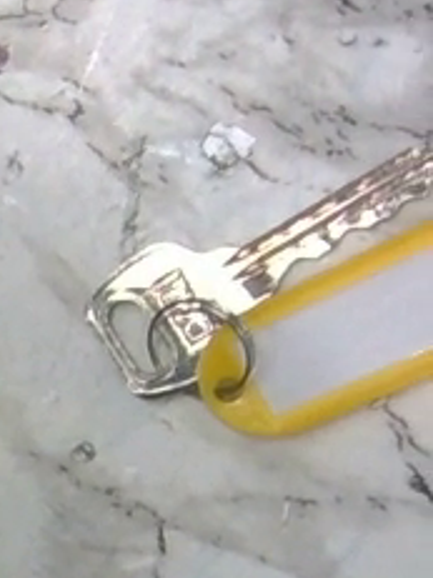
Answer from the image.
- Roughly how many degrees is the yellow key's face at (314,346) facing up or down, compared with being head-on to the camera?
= 7° up
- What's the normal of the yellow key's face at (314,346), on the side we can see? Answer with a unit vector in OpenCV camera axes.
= x=-0.04, y=-0.17, z=-0.99
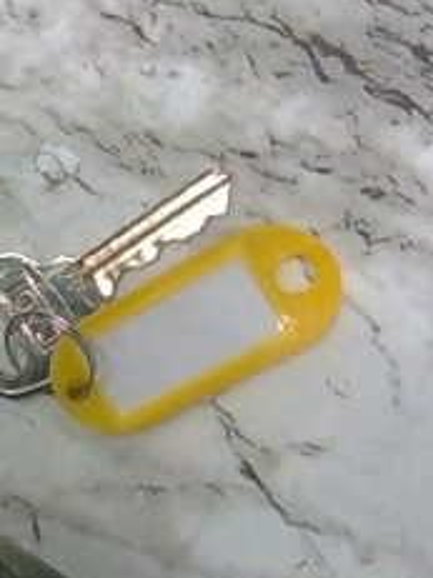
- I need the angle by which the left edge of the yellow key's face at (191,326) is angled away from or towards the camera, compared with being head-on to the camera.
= 1° towards the camera
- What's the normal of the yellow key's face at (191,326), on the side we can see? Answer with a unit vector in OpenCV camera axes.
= x=0.03, y=-0.01, z=-1.00
